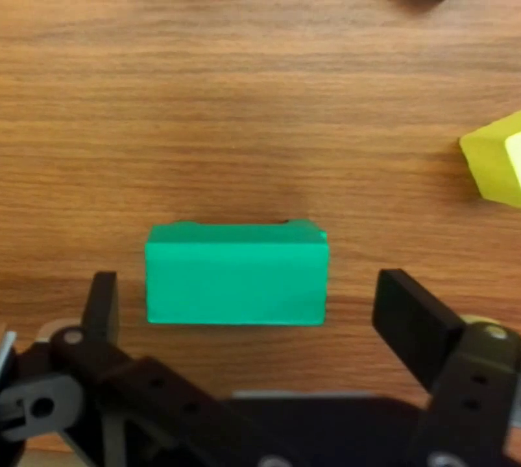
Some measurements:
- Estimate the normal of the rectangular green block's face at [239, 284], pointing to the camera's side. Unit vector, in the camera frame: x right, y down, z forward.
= [0.09, 0.23, -0.97]
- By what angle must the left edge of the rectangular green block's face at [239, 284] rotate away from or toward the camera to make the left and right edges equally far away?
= Turn it 3° away from the camera.
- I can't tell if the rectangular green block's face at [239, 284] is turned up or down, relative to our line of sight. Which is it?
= Down.
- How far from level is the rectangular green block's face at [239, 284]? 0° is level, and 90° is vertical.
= 1°.
